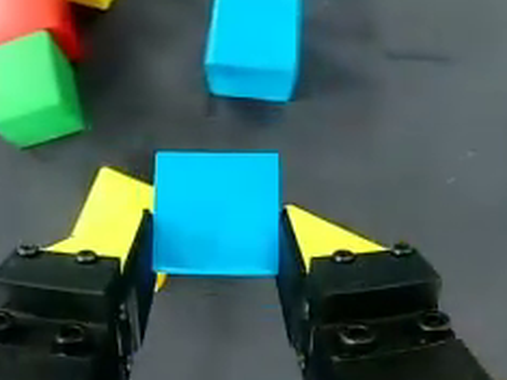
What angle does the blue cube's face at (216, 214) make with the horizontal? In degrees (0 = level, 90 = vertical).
3°
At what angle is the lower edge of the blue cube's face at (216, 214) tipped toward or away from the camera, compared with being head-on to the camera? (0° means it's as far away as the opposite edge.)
6° toward
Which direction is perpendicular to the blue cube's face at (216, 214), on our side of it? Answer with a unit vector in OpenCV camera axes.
(0.07, -0.16, -0.98)
